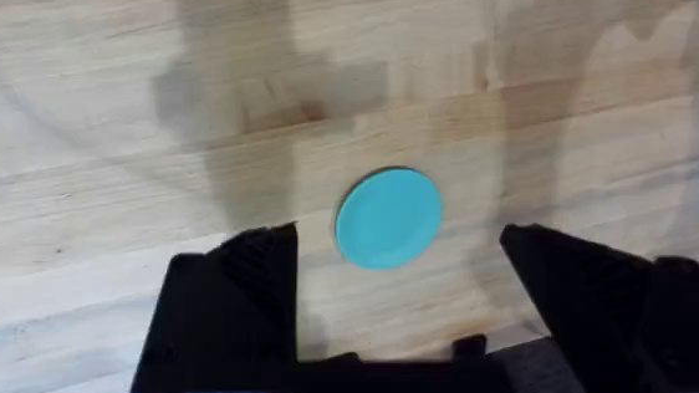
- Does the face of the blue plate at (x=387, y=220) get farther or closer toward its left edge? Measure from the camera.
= closer
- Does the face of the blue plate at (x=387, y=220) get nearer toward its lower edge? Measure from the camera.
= nope
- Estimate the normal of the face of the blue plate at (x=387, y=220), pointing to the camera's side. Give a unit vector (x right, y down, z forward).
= (0.32, 0.41, -0.85)
